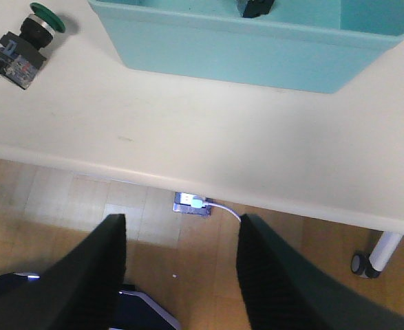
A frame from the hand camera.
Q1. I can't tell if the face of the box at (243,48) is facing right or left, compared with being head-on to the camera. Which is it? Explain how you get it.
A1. Normal (right, down, forward): x=-0.17, y=0.97, z=-0.15
Result: Left

